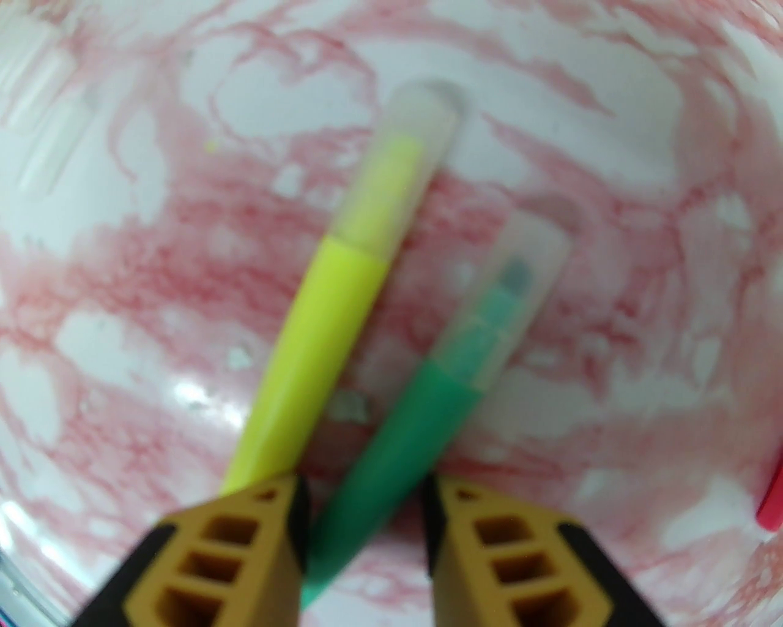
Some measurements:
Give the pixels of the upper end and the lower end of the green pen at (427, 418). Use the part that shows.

(550, 221) and (285, 593)

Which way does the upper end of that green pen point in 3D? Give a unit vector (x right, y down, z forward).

[0.55, -0.83, 0.02]

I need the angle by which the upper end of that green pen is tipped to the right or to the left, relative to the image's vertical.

to the right by 36 deg

